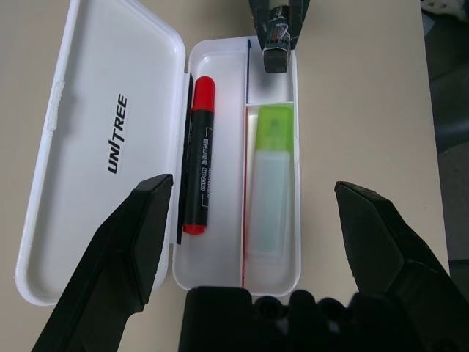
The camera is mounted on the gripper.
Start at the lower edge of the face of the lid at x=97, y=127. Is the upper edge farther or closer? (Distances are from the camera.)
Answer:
Farther.
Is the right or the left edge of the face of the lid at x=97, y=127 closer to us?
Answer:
The left edge.
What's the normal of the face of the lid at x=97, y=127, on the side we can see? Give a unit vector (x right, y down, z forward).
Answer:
x=0.80, y=-0.13, z=-0.59
